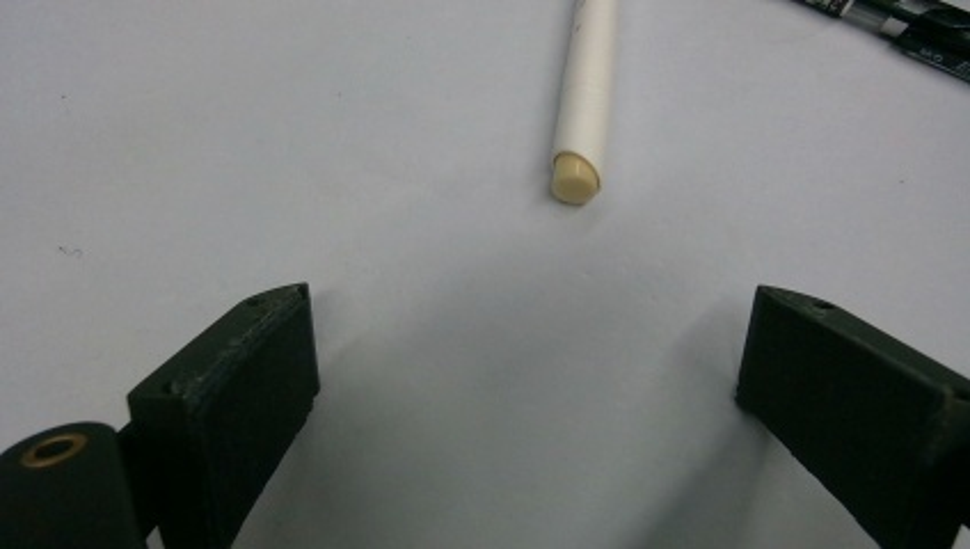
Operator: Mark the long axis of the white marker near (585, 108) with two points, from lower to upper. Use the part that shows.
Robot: (573, 204) and (598, 0)
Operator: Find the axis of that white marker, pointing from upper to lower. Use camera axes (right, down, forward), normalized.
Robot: (-0.18, 0.87, -0.45)
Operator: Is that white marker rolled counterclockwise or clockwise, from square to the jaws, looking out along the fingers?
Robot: Clockwise.
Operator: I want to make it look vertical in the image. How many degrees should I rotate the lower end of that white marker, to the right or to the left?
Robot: Turn it to the right by 7°.
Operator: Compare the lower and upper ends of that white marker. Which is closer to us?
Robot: The lower end.
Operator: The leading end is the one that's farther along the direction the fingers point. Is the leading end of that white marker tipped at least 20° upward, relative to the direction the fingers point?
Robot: Yes.
